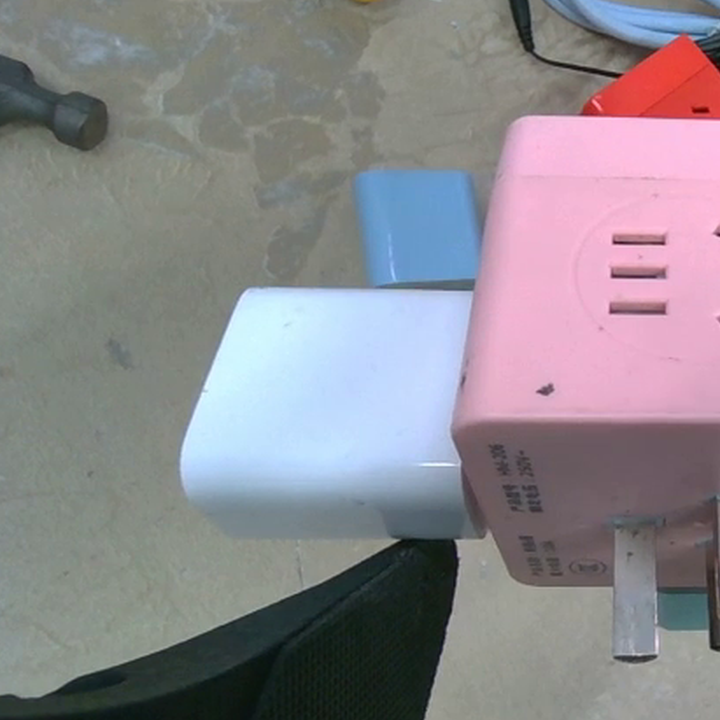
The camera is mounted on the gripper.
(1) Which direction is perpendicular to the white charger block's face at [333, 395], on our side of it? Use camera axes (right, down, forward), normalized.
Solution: (-0.30, -0.53, -0.79)
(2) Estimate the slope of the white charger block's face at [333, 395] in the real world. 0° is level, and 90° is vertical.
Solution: 28 deg
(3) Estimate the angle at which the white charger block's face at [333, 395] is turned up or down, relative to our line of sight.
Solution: up by 32 deg
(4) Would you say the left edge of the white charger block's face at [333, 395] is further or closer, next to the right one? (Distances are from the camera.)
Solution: further
